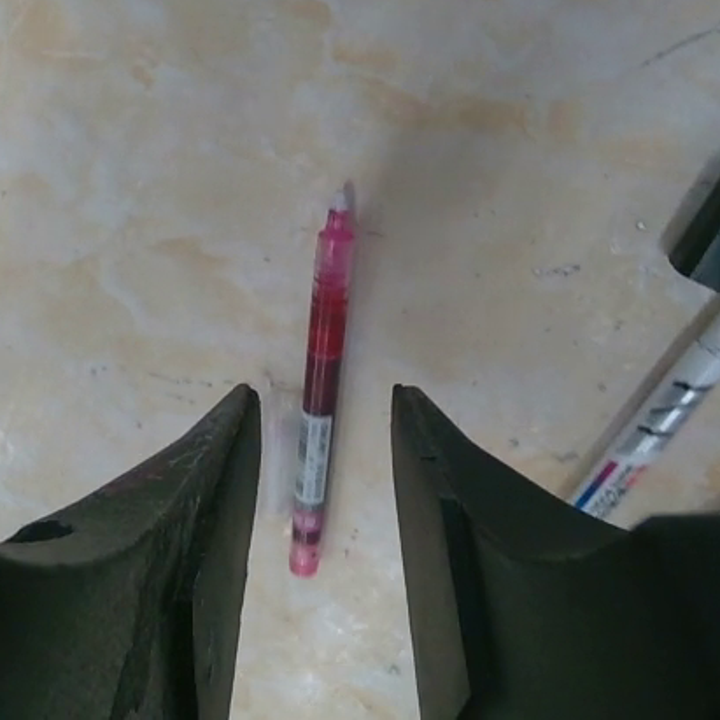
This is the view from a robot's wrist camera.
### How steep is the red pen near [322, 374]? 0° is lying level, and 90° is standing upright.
2 degrees

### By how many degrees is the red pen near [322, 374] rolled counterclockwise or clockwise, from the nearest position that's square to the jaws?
Clockwise by 6 degrees

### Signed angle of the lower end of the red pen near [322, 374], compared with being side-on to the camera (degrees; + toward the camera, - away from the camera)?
-30

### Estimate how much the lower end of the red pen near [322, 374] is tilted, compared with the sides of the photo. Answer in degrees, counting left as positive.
6

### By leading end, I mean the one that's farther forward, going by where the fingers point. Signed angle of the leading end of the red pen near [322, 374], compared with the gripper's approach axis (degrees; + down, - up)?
-62

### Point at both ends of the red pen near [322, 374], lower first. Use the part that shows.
[303, 575] and [341, 184]

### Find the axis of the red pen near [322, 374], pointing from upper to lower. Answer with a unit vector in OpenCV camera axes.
x=-0.11, y=0.89, z=0.43

